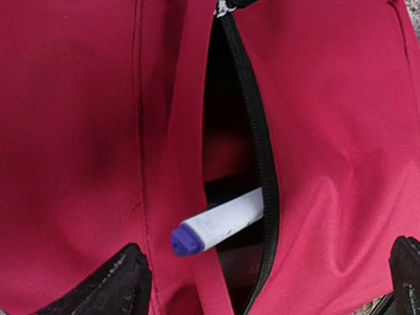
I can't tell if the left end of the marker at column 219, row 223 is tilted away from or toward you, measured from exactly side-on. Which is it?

Toward.

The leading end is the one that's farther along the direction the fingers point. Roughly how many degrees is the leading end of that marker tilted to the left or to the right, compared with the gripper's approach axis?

38 deg right.

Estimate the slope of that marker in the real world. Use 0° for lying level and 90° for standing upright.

30 deg.

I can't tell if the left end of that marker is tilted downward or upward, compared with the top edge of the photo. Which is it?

Down.

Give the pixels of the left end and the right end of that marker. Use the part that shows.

column 172, row 249 and column 266, row 196

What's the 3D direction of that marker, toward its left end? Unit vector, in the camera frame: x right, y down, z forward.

x=-0.73, y=0.28, z=-0.62

